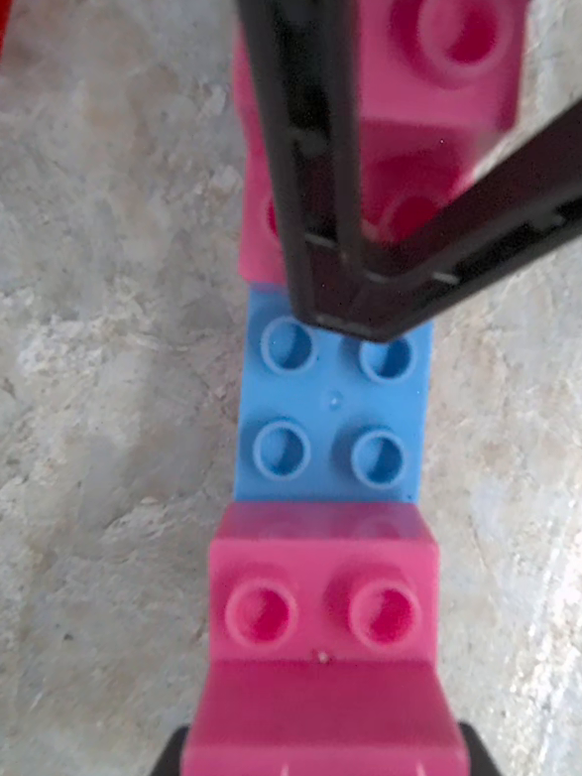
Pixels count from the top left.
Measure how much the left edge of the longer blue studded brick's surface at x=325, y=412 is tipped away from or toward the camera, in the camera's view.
2° away.
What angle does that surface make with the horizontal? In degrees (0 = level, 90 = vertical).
5°.
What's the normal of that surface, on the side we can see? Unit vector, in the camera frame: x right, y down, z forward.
[-0.08, -0.02, -1.00]
